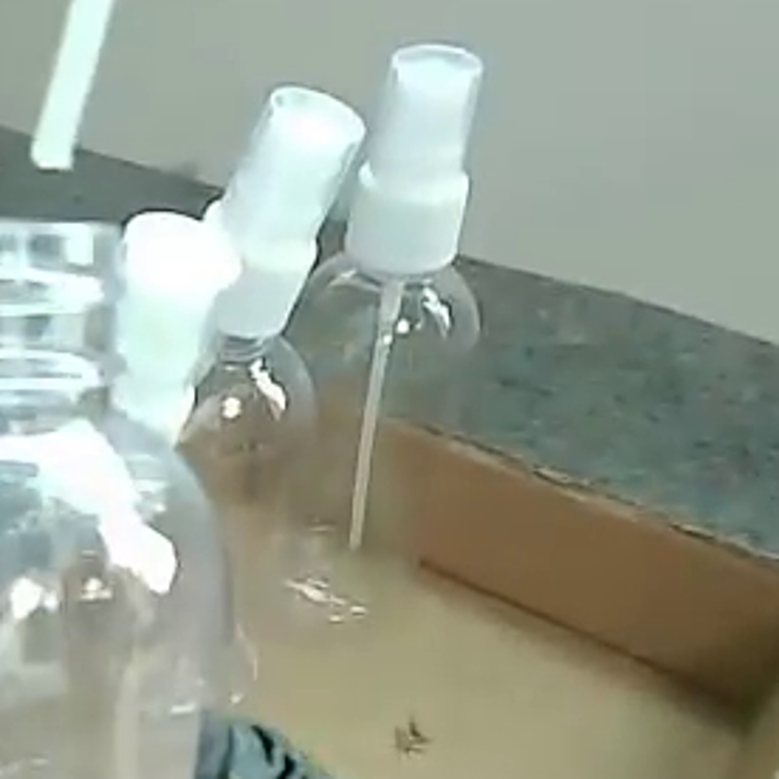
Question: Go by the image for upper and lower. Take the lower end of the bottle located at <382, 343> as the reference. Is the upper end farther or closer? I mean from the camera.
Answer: closer

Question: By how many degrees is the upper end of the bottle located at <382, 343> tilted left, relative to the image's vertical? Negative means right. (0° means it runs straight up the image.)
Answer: -10

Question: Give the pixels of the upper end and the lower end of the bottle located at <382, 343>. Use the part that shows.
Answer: <436, 45> and <333, 620>

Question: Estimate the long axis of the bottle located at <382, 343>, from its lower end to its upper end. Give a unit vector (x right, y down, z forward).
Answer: x=0.13, y=-0.82, z=-0.56

